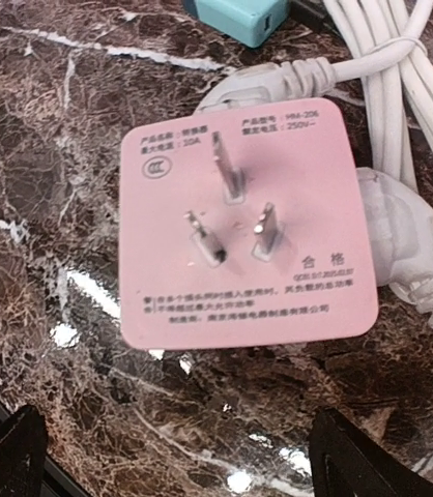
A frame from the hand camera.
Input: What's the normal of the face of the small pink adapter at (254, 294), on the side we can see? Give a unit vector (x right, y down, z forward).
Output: [-0.19, -0.22, -0.96]
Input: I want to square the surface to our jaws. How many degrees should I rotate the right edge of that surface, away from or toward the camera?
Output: turn it away from the camera by 17 degrees
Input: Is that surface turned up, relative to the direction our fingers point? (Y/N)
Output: Y
